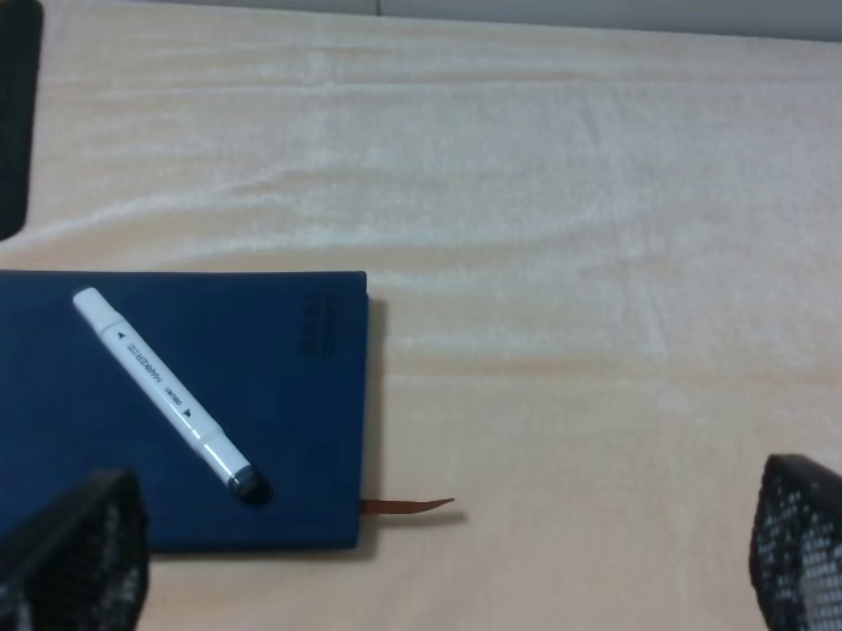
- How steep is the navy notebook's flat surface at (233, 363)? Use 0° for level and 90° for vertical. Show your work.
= Normal (right, down, forward): x=0.00, y=-0.59, z=-0.81
Up: x=0.01, y=-0.62, z=-0.79
Result: 2°.
